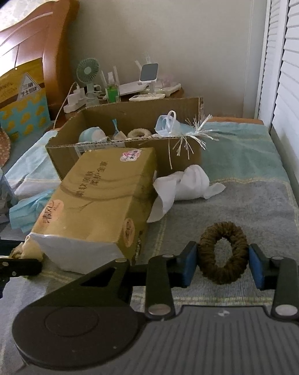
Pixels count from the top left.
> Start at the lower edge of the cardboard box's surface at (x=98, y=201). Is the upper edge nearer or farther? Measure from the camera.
farther
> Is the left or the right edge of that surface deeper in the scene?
left
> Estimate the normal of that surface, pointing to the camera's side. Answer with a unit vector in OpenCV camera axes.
(-0.16, -0.75, -0.64)
